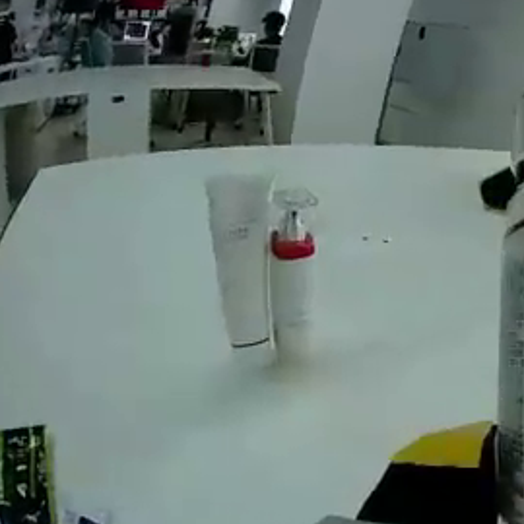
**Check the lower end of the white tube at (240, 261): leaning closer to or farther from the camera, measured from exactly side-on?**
farther

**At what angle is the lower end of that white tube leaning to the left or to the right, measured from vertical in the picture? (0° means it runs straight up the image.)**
right by 5°

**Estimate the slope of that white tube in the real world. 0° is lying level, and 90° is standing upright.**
87°

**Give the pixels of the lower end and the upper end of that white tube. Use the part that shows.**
(252, 346) and (238, 175)

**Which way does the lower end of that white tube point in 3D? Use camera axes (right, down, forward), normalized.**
[0.06, 0.89, 0.45]

